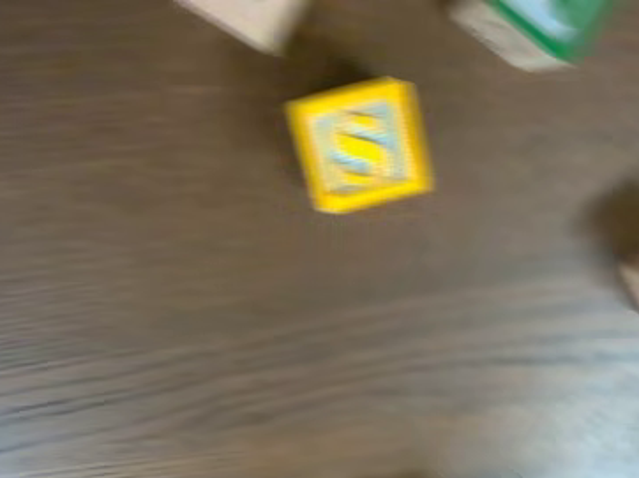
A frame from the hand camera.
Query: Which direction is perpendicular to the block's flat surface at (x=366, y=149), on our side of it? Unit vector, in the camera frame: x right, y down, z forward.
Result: x=0.02, y=0.18, z=-0.98
